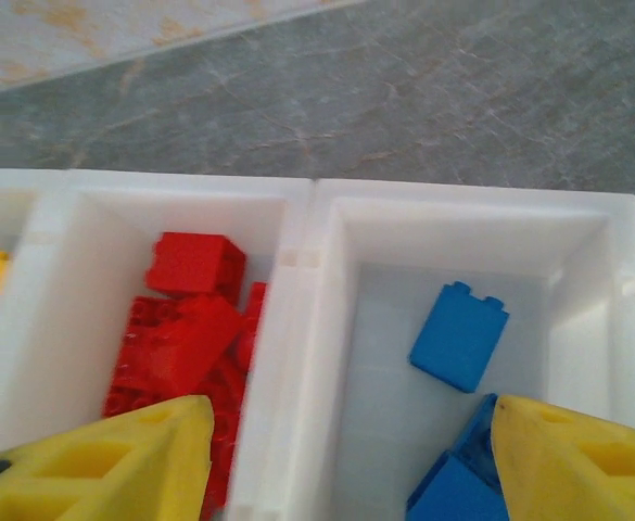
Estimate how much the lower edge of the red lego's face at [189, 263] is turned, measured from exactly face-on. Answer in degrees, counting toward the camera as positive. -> 21
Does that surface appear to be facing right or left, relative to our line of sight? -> left
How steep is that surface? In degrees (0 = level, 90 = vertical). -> 2°
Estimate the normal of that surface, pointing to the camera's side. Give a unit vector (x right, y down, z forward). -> [-0.20, -0.33, -0.92]
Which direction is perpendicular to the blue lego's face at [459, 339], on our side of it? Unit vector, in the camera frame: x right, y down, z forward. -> [-0.25, -0.31, -0.92]
